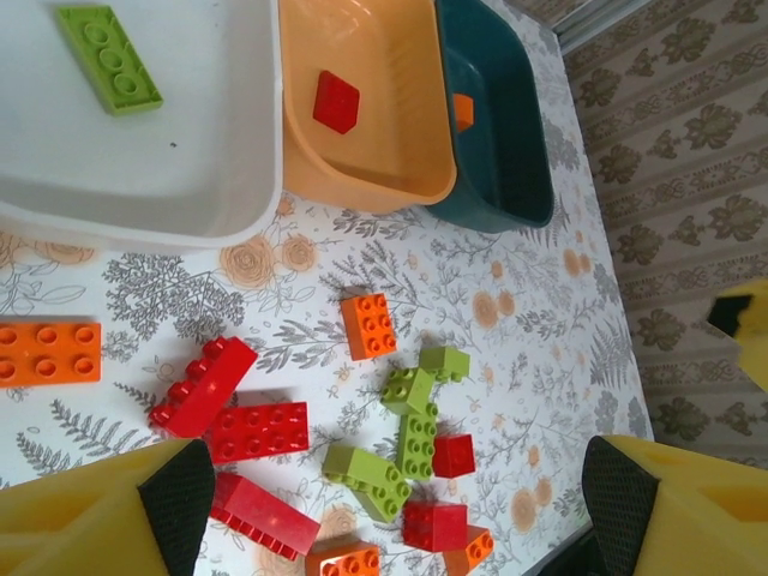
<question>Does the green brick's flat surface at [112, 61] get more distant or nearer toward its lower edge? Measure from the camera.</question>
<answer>Nearer.</answer>
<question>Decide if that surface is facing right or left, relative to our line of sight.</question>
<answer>Right.</answer>
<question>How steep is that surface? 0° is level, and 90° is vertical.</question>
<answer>3 degrees.</answer>
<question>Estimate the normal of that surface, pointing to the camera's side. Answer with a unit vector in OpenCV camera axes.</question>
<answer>[0.66, -0.15, -0.74]</answer>
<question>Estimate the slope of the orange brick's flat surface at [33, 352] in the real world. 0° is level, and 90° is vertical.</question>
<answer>1 degree.</answer>
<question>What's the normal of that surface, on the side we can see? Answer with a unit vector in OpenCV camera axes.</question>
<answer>[0.66, -0.21, -0.72]</answer>
